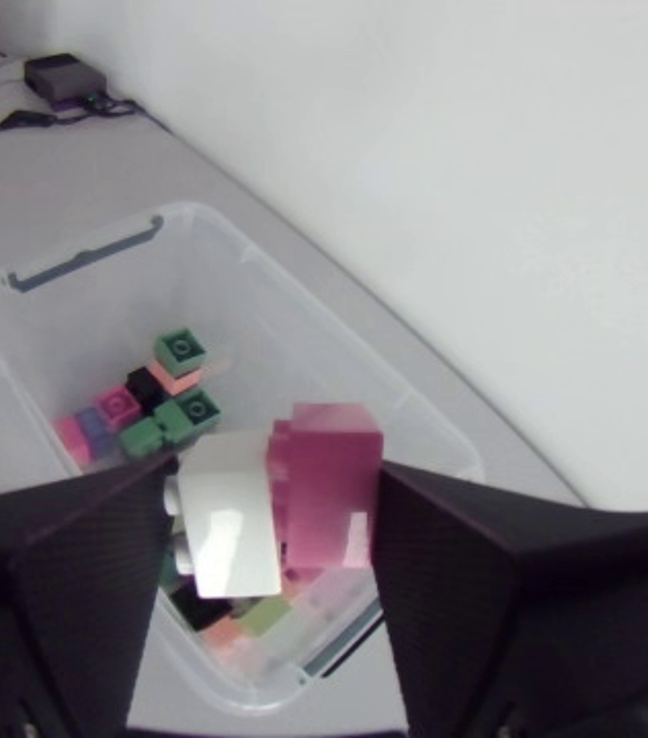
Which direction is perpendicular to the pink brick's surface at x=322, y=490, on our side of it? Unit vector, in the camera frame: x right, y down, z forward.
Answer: (0.00, 0.11, -0.99)
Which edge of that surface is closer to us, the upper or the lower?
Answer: upper
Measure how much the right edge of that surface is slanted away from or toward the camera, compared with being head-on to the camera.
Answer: 0 deg
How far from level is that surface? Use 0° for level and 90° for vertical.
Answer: 47 deg
